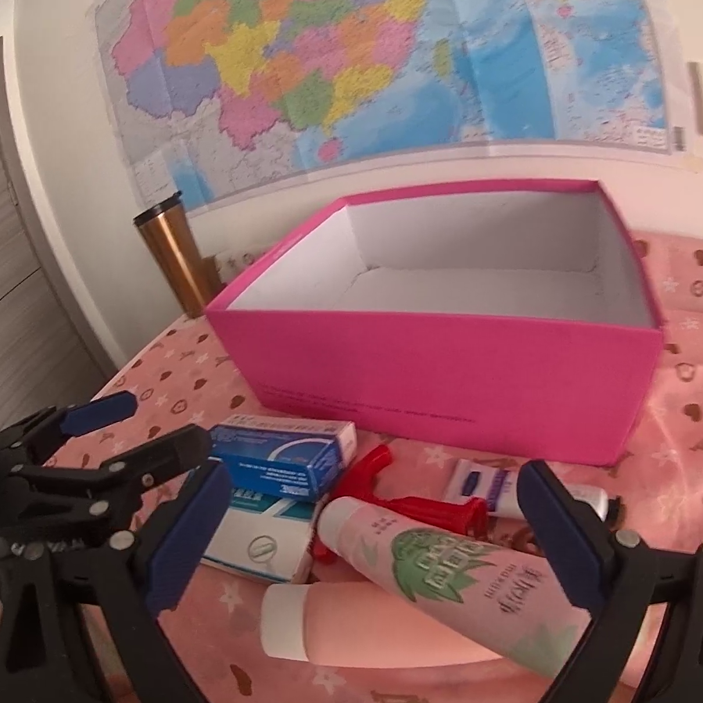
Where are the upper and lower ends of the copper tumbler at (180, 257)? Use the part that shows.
(155, 203) and (208, 311)

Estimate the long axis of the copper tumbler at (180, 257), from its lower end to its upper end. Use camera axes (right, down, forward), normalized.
x=-0.25, y=-0.73, z=-0.63

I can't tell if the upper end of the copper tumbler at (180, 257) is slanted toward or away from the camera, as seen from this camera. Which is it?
Toward

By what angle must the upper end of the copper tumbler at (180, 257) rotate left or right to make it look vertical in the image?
Turn it 26 deg right

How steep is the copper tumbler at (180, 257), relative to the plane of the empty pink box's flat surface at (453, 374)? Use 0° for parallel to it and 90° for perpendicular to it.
1 deg

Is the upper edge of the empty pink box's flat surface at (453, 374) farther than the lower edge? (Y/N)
N

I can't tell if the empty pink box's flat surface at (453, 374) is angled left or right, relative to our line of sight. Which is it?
Left

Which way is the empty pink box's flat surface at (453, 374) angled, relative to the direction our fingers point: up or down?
Down

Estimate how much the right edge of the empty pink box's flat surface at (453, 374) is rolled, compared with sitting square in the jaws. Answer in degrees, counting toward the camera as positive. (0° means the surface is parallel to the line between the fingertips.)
24

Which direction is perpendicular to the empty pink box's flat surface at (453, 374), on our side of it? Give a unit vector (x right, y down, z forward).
x=-0.44, y=0.65, z=-0.62

